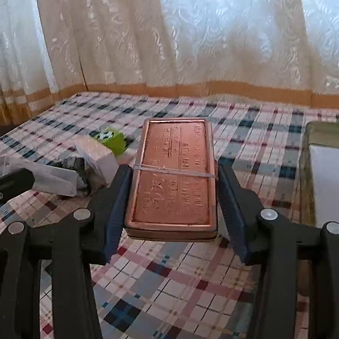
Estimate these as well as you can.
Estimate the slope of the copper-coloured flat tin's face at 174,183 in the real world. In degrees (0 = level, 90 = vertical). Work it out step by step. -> Normal (right, down, forward): [-0.08, -0.56, -0.82]
Up: [-0.14, -0.77, -0.62]
Result: 17 degrees
